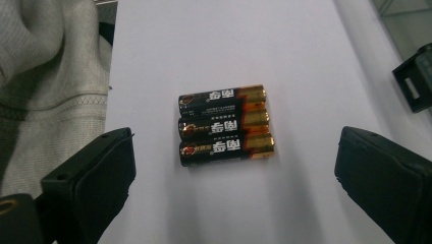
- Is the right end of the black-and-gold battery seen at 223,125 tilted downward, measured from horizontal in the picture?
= no
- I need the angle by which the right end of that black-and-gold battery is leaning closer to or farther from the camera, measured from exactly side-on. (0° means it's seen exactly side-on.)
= farther by 2°
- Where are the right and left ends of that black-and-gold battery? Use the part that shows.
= 268,118 and 179,131
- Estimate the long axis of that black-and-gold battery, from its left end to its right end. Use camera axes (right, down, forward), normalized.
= x=0.99, y=-0.14, z=0.00
